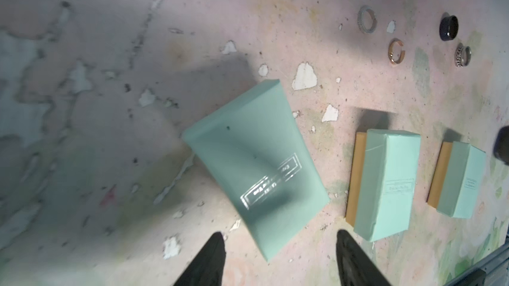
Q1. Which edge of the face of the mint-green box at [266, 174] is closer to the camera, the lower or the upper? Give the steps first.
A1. Normal (right, down, forward): (0.37, 0.18, -0.91)
Result: The upper edge.

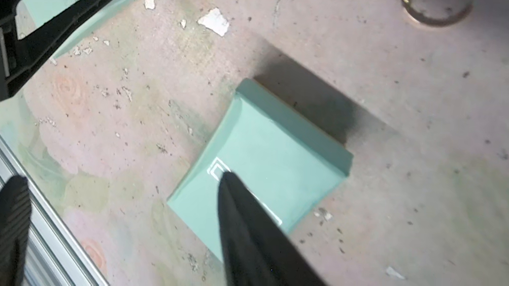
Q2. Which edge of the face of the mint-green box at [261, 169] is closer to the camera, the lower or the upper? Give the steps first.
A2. Normal (right, down, forward): (-0.30, 0.45, -0.84)
Result: The upper edge.

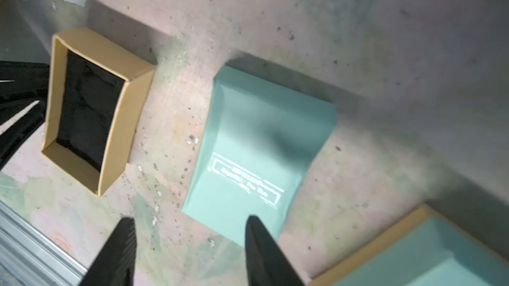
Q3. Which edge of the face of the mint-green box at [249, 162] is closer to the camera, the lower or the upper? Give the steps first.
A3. Normal (right, down, forward): (-0.18, 0.52, -0.84)
Result: The upper edge.

